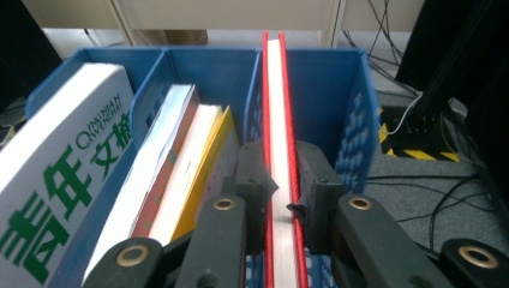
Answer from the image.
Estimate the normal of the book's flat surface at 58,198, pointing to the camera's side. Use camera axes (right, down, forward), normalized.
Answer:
(0.99, 0.04, -0.13)
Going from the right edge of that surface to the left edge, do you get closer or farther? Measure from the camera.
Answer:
closer
